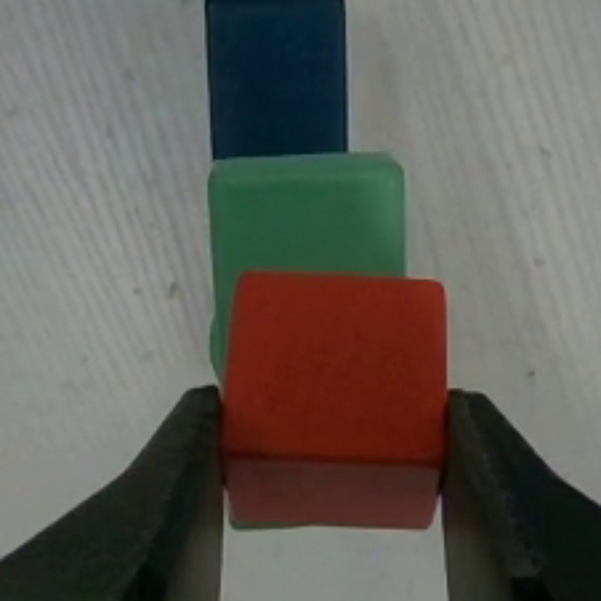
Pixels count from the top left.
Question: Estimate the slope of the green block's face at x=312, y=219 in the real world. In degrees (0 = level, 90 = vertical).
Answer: 4°

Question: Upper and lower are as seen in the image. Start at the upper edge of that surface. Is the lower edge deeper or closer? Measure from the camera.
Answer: deeper

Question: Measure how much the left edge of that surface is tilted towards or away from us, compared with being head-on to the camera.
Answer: 4° towards us

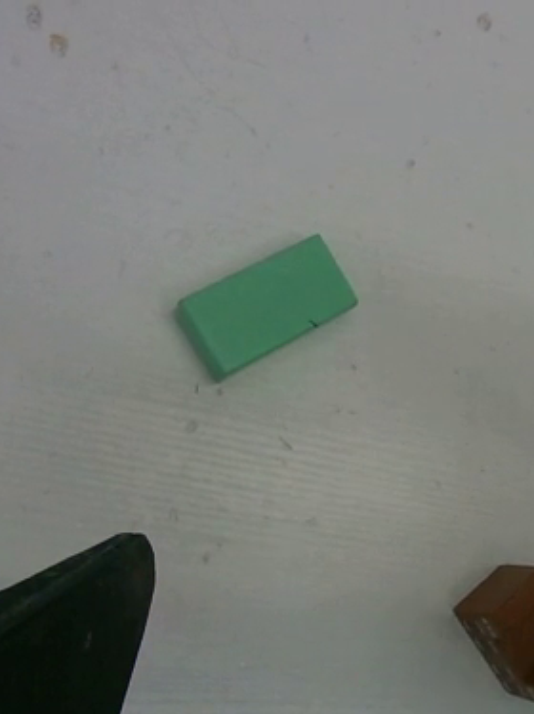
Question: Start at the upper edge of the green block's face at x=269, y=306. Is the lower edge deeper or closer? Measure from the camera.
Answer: closer

